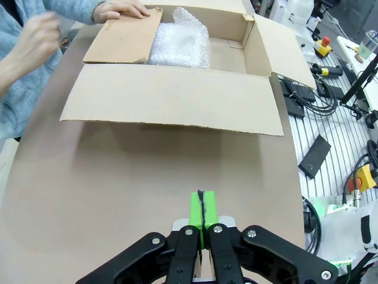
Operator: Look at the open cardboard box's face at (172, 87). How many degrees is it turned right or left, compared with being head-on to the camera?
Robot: 1 deg right
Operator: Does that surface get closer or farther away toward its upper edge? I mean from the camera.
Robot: farther away
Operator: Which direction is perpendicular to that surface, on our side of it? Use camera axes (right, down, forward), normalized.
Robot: x=0.08, y=-0.48, z=-0.87
